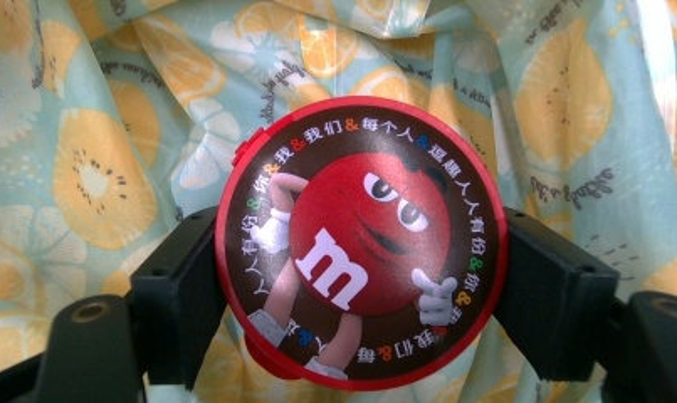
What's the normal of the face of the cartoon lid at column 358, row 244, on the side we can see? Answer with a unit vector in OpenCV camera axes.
(0.04, -0.03, -1.00)

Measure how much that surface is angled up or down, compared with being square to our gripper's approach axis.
up by 19 degrees

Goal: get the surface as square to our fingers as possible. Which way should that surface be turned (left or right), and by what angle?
turn it right by 1 degree

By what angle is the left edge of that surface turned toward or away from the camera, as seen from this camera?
toward by 5 degrees

